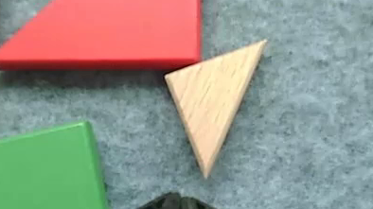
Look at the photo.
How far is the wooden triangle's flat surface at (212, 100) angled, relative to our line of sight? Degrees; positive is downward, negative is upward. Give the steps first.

Normal (right, down, forward): x=-0.05, y=-0.20, z=-0.98
Result: -12

